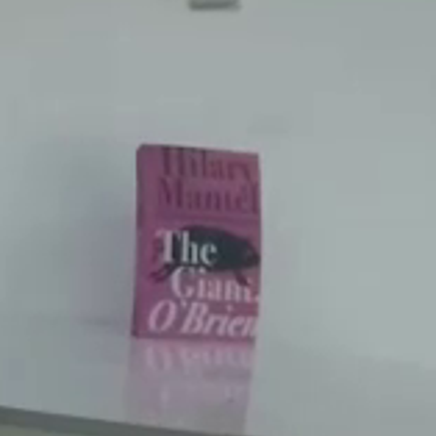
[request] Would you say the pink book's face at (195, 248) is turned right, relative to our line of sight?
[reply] yes
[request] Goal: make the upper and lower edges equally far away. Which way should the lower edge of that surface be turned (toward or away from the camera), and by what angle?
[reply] turn it away from the camera by 5°
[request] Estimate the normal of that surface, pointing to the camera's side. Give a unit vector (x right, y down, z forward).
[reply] [0.43, -0.15, -0.89]
